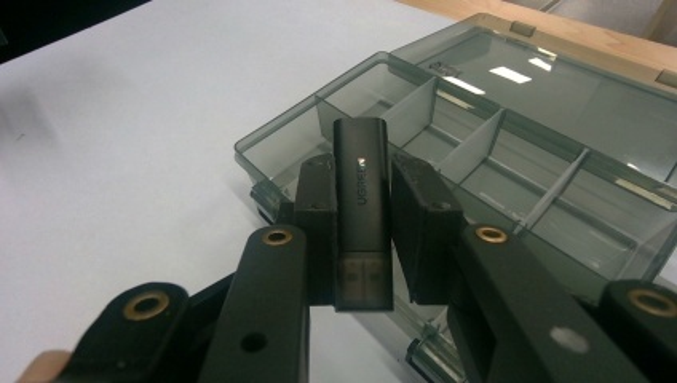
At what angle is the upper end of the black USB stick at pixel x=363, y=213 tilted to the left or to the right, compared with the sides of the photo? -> 3 deg left
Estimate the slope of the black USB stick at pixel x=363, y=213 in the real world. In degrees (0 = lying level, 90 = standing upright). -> 15 deg
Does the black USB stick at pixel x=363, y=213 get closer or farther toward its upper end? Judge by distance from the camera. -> Farther
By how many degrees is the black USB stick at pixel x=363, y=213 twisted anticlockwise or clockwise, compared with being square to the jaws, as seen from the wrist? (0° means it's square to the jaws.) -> 2 deg anticlockwise
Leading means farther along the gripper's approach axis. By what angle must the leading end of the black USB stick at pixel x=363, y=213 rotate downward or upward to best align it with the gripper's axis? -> Turn it 50 deg down
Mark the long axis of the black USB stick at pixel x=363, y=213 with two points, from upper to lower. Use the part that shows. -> x=358, y=119 and x=368, y=310
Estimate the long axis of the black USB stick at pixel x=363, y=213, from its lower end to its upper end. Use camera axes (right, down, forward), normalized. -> [-0.02, -0.93, 0.37]
